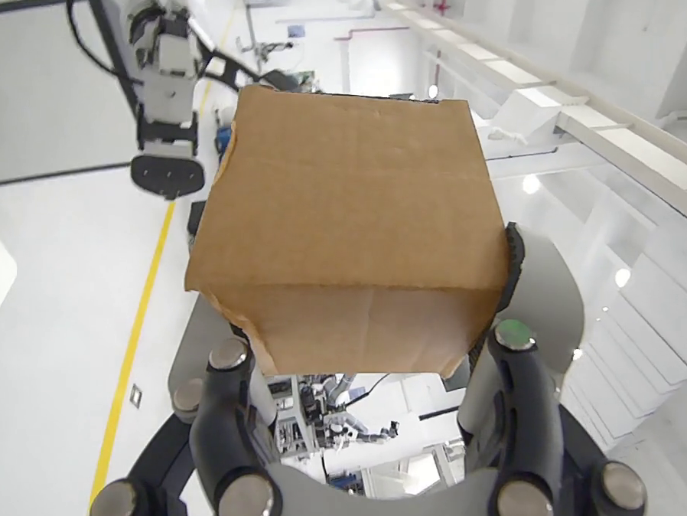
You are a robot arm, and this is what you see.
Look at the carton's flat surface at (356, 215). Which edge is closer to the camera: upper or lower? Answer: The lower edge
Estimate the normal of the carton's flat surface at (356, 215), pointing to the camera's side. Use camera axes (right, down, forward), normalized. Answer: [-0.01, -0.52, -0.85]
